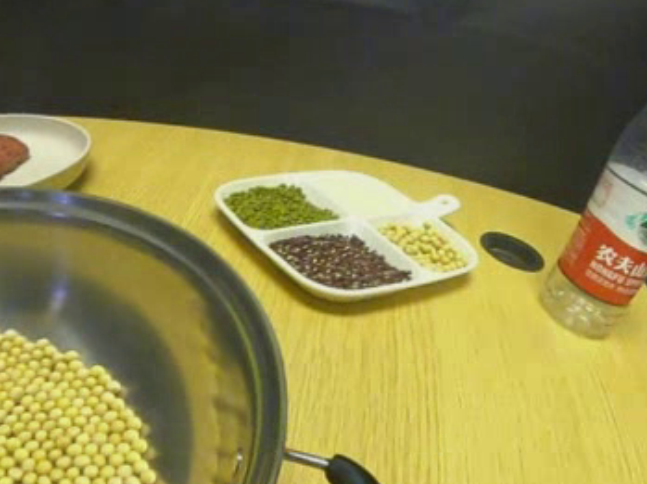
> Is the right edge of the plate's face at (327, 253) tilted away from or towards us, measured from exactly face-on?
away
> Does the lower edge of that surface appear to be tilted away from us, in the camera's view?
no
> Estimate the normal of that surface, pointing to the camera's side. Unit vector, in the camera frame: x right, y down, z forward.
(0.18, -0.84, -0.51)
